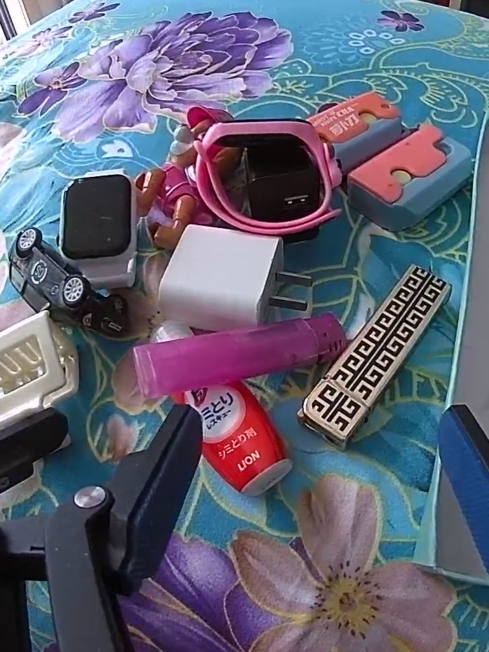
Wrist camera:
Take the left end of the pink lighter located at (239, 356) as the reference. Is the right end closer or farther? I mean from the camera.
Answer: farther
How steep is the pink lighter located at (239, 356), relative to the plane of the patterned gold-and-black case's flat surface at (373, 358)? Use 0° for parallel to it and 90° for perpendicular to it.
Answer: 21°
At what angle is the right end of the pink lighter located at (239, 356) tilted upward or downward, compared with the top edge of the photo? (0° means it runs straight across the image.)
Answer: 13° up
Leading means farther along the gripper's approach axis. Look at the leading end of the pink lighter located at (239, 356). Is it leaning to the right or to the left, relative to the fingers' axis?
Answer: right
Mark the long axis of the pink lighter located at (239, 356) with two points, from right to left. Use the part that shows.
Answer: (345, 331) and (134, 378)
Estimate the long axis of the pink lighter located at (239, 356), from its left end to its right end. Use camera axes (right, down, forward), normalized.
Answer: x=0.92, y=-0.18, z=0.35
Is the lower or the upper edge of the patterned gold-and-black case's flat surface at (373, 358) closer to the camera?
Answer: lower
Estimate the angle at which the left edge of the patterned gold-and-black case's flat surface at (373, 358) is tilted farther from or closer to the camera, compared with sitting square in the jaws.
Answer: 1° farther
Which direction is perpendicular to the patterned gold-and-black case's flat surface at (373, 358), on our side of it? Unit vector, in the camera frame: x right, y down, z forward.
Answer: x=-0.16, y=-0.48, z=-0.86
